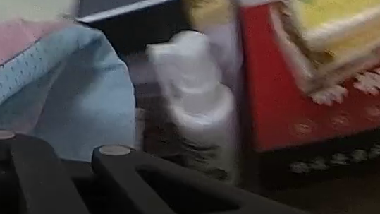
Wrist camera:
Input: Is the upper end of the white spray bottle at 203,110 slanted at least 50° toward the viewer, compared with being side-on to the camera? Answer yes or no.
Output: no
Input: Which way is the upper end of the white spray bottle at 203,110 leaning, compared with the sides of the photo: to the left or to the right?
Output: left
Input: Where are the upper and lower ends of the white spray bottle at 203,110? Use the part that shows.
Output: 177,34 and 225,187
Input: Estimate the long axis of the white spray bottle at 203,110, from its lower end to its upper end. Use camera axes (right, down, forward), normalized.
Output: x=-0.27, y=-0.73, z=-0.63
